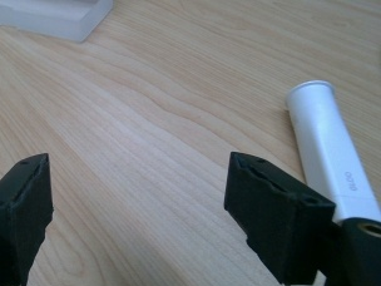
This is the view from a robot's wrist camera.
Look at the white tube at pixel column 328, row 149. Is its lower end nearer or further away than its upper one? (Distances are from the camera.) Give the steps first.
Ends: lower column 357, row 222; upper column 303, row 83
Axis, upper to lower (right, down, forward): [0.04, 0.81, -0.58]
Result: Nearer.
